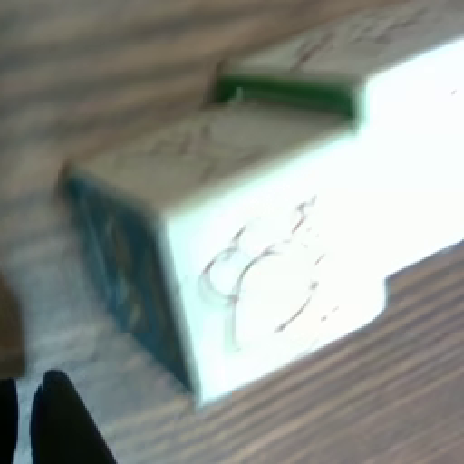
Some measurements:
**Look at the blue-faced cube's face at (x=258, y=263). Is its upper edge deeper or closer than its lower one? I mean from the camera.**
Closer

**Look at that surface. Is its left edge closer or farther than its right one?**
Closer

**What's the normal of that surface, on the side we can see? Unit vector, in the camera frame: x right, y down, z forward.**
(0.59, 0.25, -0.77)

